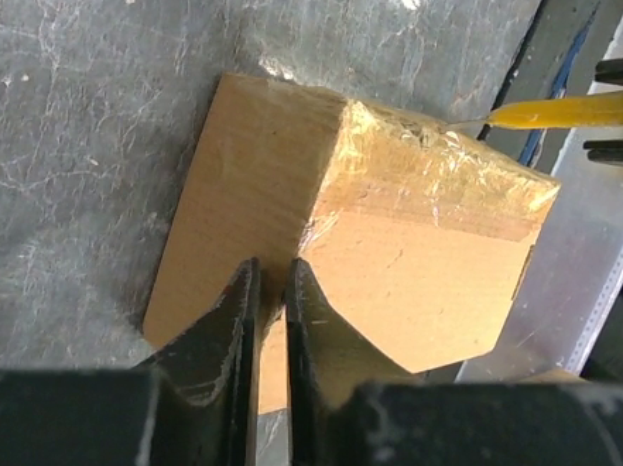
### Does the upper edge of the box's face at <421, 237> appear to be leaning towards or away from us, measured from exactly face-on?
Towards.

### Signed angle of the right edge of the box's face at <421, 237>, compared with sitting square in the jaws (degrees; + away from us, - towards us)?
42

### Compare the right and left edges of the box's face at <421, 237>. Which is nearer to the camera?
Left.

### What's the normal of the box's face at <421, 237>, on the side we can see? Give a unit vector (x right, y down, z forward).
x=0.70, y=0.38, z=-0.60

